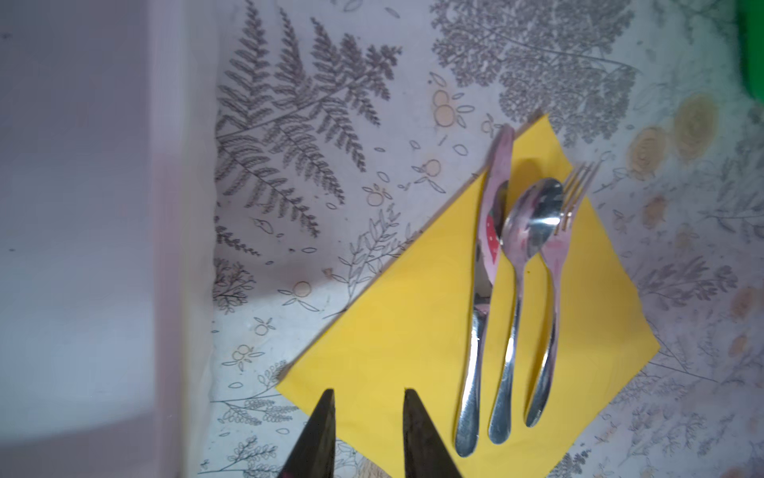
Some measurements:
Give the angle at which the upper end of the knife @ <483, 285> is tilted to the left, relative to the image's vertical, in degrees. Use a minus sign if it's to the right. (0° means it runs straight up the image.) -7
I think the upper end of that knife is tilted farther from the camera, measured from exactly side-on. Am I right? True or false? False
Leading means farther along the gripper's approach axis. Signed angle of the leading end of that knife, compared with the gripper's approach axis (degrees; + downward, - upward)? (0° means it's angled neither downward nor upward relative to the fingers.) -74
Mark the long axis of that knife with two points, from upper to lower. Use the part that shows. <502, 125> and <462, 456>
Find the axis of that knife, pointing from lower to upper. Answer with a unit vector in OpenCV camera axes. (0.05, -0.99, -0.15)
